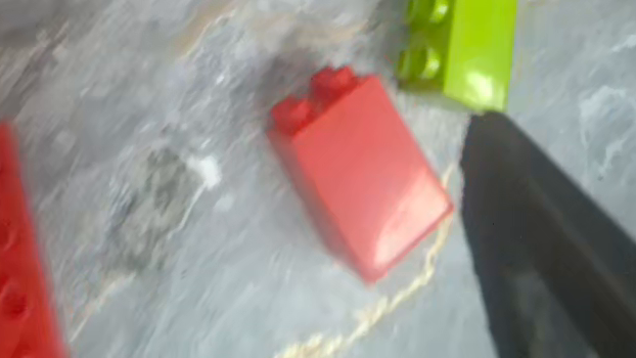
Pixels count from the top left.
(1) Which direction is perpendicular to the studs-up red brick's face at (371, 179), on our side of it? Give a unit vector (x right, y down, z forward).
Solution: x=0.26, y=0.12, z=-0.96
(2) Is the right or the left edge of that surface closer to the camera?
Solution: the left edge
